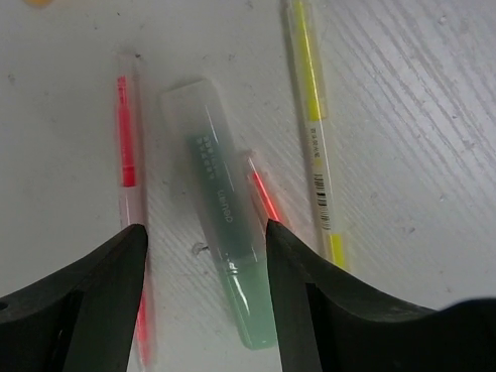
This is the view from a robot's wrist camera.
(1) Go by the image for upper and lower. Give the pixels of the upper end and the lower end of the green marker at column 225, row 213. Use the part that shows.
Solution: column 187, row 84 and column 264, row 348
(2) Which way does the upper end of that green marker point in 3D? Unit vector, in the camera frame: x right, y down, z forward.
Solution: (-0.26, -0.94, -0.22)
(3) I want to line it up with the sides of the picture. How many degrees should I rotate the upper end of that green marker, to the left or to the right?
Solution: turn it 16° to the right
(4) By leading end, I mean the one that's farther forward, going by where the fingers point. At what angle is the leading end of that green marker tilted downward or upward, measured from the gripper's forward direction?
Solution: 51° upward
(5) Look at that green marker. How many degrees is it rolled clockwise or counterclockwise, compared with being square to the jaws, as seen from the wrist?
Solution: 19° counterclockwise
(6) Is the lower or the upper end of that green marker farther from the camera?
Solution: the lower end
